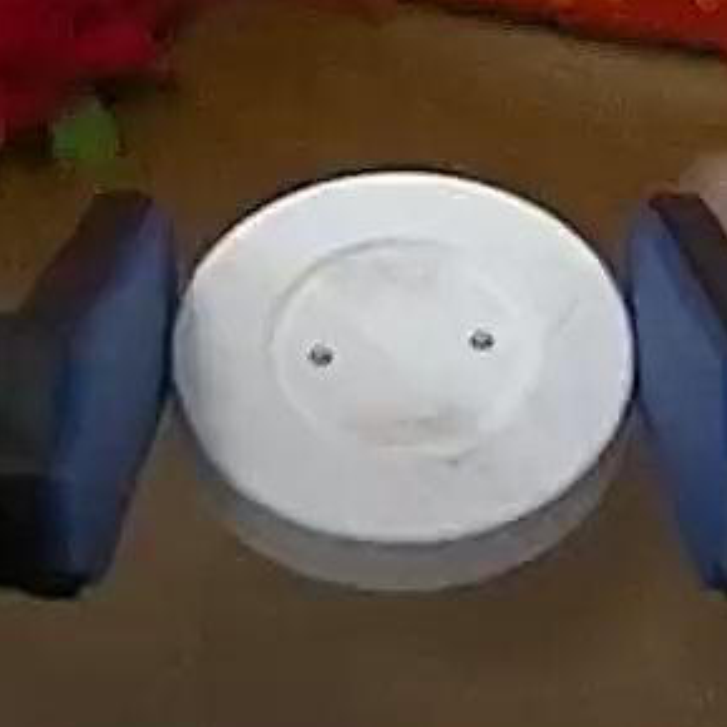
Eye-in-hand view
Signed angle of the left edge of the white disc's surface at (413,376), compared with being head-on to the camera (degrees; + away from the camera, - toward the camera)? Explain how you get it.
Normal (right, down, forward): [-0.04, -0.49, -0.87]
Result: 1

